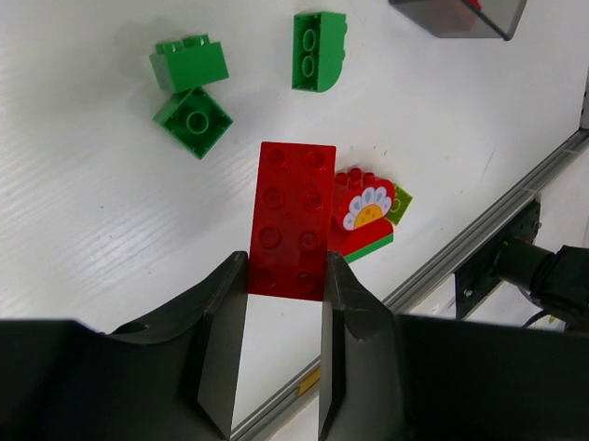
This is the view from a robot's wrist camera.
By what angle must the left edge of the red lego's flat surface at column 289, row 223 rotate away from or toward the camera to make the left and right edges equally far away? turn it 4° toward the camera
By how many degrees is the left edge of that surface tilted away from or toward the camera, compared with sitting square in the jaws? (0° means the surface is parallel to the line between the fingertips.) 4° away from the camera
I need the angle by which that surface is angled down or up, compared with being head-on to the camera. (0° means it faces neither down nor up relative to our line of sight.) 9° up
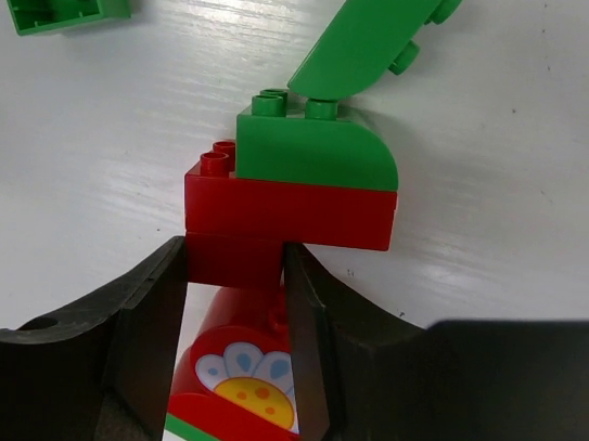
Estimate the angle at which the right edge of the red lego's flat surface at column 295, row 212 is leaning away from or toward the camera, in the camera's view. 4° toward the camera
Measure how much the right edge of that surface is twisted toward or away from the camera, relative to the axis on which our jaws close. 9° toward the camera
